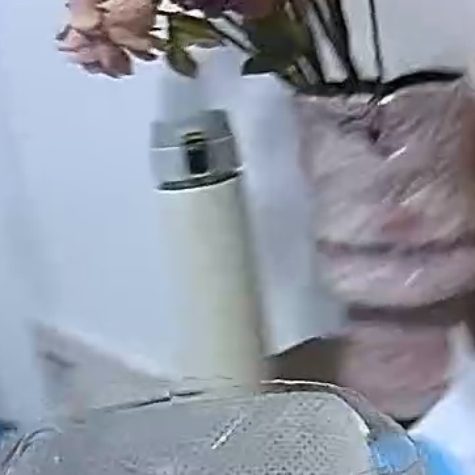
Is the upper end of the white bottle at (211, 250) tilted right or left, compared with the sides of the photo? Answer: Left
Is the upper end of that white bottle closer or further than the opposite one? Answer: Closer
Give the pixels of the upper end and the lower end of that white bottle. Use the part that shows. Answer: (188, 113) and (233, 388)
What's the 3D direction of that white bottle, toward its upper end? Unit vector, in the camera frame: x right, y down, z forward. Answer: (-0.14, -0.94, -0.30)
